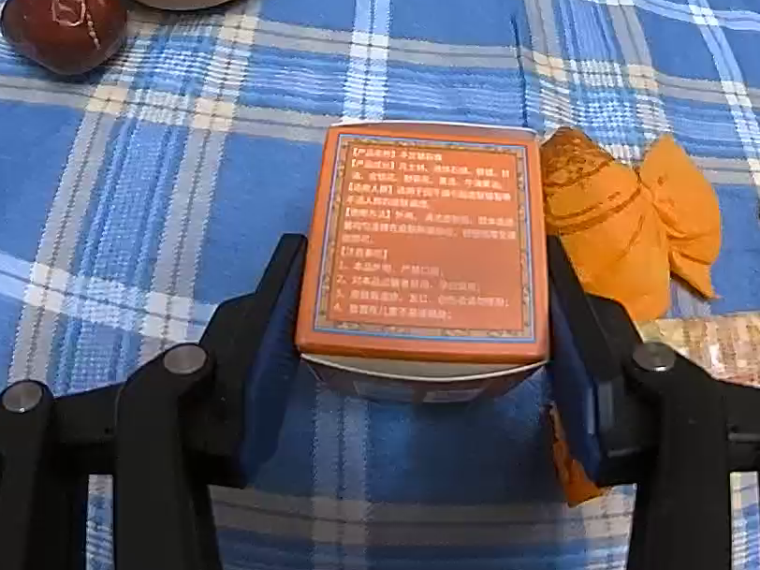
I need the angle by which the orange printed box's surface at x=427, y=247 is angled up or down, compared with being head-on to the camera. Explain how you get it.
Normal (right, down, forward): x=0.00, y=-0.31, z=-0.95
Result: 22 degrees up
